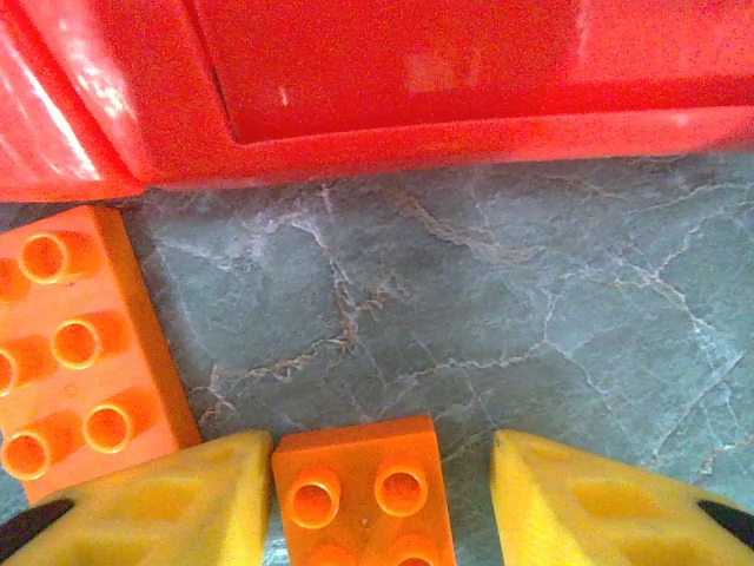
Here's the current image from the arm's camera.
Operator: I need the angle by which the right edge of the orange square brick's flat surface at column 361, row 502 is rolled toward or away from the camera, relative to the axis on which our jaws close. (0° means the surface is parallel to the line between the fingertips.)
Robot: Toward by 3 deg.
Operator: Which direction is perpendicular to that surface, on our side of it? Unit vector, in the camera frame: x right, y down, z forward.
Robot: x=-0.06, y=-0.01, z=-1.00
